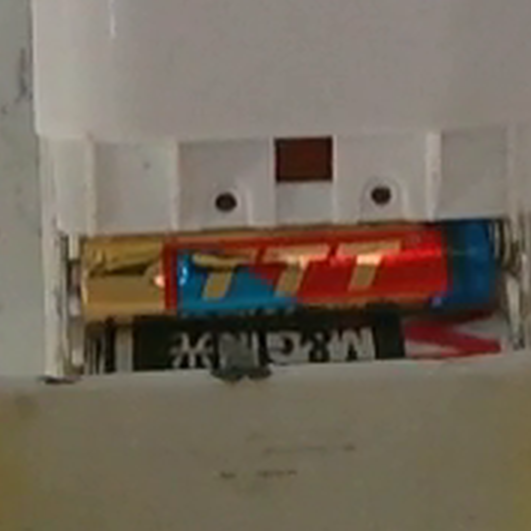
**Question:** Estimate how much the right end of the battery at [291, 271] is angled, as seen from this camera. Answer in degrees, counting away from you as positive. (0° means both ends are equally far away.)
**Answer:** 7

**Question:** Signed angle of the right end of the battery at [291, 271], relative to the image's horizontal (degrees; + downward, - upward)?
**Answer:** -2

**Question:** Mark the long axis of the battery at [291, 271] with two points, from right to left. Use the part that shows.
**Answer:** [501, 264] and [82, 277]

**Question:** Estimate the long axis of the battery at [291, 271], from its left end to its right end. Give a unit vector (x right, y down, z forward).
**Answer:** x=0.99, y=-0.03, z=0.10

